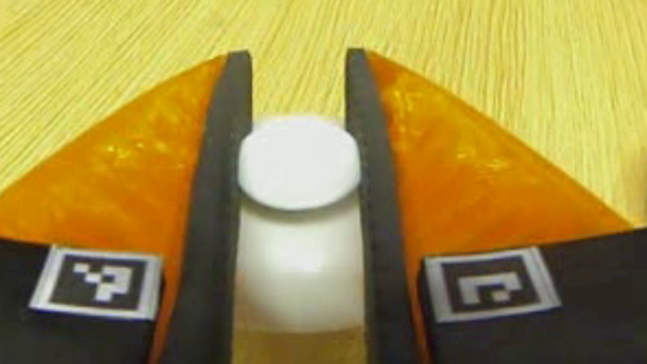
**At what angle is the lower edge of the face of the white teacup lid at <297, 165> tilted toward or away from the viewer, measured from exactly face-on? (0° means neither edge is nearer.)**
toward by 41 degrees

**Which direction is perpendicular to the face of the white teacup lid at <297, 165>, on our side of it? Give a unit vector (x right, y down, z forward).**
[0.00, -0.64, -0.77]

